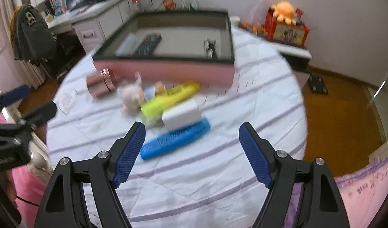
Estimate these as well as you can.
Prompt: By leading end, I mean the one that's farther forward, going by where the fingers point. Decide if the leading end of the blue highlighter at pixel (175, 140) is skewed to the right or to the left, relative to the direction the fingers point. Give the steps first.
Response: Ends: right (209, 124); left (140, 154)
Axis, left to right (right, down, forward): (0.90, -0.41, 0.15)
Fingers: (-0.02, -0.43, 0.90)
Result: Right.

